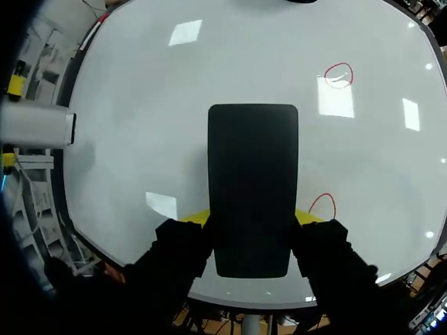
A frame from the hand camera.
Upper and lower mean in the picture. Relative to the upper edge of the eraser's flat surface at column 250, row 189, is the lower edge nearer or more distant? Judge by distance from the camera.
More distant
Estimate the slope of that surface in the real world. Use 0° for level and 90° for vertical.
6°
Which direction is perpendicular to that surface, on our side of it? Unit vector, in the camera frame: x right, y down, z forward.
(-0.18, 0.16, -0.97)
